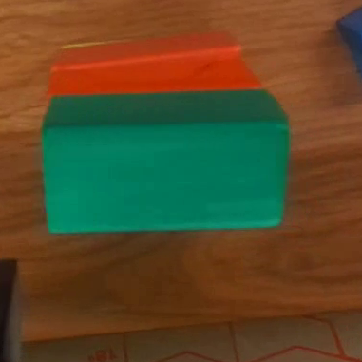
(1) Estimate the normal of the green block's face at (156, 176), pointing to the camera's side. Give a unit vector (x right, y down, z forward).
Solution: x=0.10, y=0.35, z=-0.93
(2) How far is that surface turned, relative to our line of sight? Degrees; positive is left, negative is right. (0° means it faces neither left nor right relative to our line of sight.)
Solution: -4
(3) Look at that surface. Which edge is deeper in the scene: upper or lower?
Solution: lower
